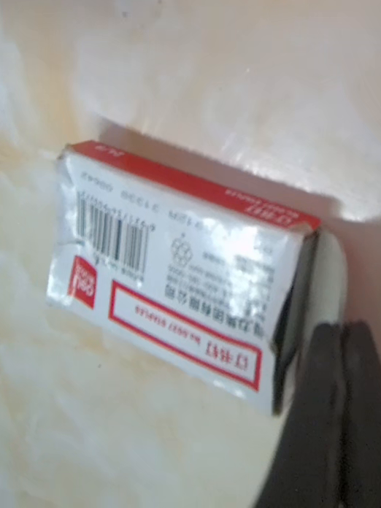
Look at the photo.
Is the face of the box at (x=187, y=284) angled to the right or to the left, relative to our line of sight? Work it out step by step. Normal (right, down, forward): x=-0.62, y=0.30, z=-0.72
Result: to the left
